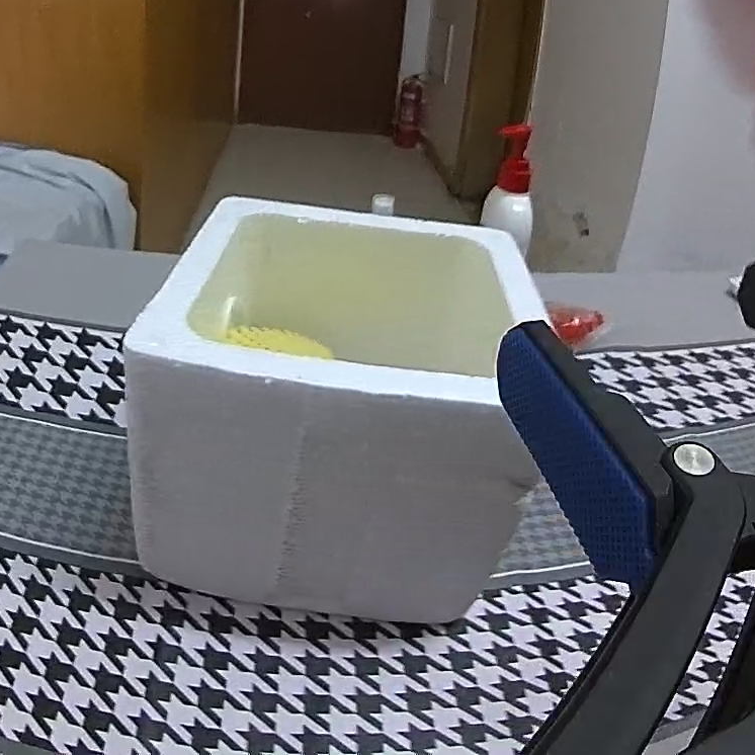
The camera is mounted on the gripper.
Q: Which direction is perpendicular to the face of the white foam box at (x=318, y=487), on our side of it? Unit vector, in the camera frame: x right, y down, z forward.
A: [-0.01, 0.60, -0.80]
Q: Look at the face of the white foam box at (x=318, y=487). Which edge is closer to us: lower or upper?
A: The upper edge
